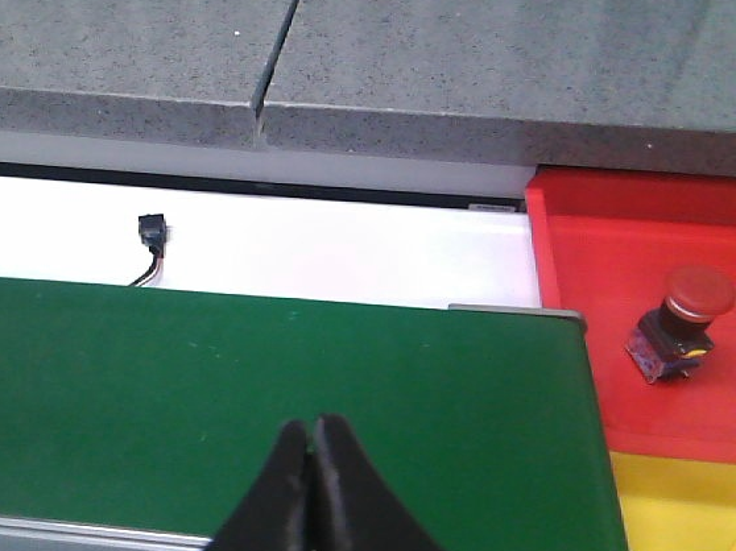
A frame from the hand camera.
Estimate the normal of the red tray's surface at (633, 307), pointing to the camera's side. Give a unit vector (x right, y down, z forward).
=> x=0.04, y=-0.69, z=-0.72
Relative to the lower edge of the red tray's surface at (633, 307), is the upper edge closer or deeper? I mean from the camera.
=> deeper
